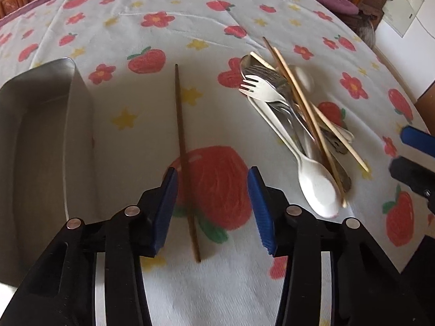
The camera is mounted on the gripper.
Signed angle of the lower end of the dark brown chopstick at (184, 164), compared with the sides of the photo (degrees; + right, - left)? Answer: 6
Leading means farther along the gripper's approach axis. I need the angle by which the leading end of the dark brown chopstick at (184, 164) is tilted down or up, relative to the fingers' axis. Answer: 43 deg up.
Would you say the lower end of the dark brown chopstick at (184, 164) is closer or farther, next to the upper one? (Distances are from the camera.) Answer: Closer.
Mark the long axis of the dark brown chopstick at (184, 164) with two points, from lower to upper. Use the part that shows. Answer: (198, 262) and (176, 64)
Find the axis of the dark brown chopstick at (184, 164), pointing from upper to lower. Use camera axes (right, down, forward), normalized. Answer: x=0.17, y=0.93, z=-0.33
